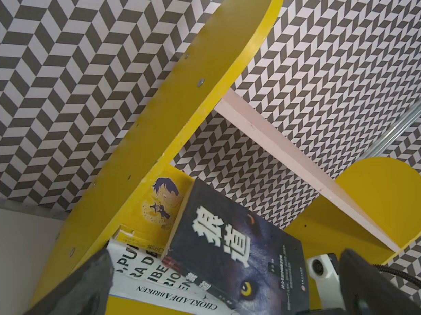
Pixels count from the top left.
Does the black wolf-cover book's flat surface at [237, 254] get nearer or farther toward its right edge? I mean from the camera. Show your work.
Normal (right, down, forward): (0.64, -0.53, -0.55)
Result: Farther.
